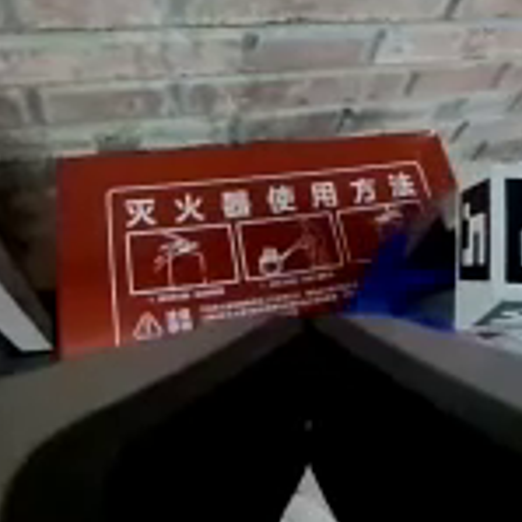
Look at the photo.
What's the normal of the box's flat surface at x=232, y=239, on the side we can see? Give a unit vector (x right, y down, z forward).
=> [0.18, -0.26, -0.95]
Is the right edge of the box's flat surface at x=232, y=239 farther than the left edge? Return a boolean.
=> True
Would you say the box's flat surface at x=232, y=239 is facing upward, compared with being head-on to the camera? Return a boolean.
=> True
